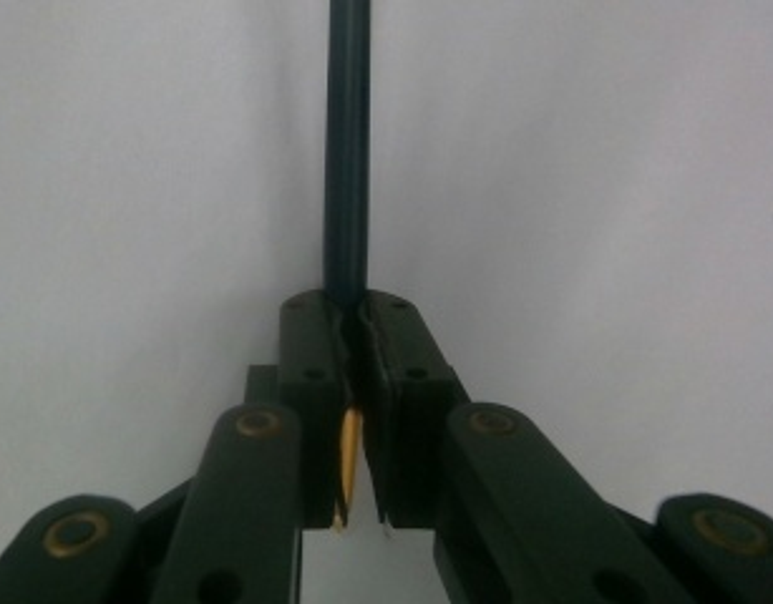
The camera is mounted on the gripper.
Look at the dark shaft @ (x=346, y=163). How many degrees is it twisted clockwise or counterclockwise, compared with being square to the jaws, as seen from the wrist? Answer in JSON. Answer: {"direction": "clockwise", "degrees": 1}
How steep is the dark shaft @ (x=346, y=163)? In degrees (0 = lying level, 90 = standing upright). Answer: 0°
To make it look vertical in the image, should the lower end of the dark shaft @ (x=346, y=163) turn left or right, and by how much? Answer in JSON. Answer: {"turn": "right", "degrees": 1}
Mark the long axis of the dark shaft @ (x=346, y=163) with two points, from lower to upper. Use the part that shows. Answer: (x=344, y=308) and (x=349, y=0)
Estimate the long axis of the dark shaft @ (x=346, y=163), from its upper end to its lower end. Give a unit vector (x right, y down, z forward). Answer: [-0.02, 1.00, 0.08]
